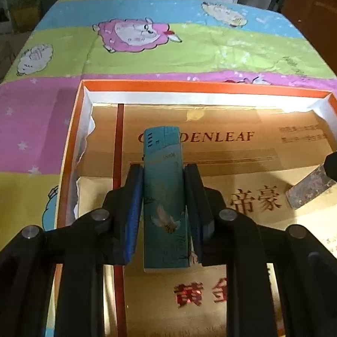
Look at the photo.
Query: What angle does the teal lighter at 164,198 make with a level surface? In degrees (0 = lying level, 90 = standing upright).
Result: 7 degrees
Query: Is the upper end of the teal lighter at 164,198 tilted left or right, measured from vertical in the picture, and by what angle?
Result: Left by 2 degrees
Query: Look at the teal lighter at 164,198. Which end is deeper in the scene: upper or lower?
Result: The upper end
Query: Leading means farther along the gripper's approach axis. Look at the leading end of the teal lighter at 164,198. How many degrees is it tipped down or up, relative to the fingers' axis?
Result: Up by 39 degrees
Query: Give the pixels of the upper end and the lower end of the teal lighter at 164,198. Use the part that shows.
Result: 162,126 and 166,269
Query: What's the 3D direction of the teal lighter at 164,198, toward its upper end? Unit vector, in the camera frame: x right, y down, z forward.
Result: (-0.04, -0.93, 0.36)
